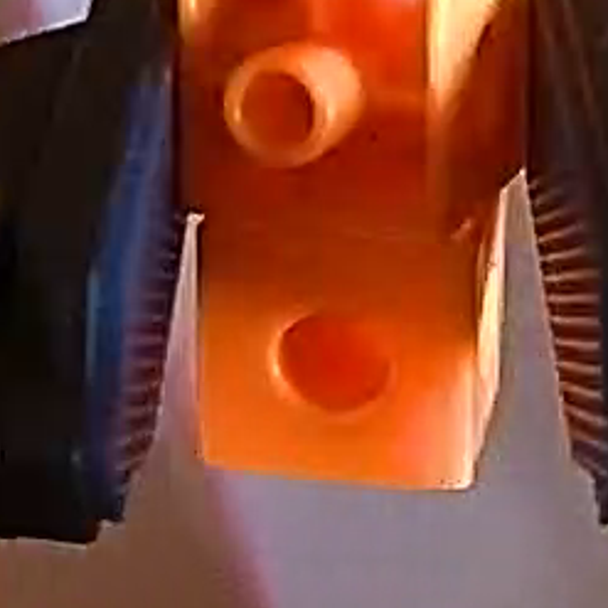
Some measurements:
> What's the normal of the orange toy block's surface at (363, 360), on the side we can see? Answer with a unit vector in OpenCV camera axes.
(-0.08, 0.49, -0.87)
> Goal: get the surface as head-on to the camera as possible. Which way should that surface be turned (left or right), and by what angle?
turn it 3 degrees right
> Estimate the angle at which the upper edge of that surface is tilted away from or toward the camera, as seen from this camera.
31 degrees toward the camera
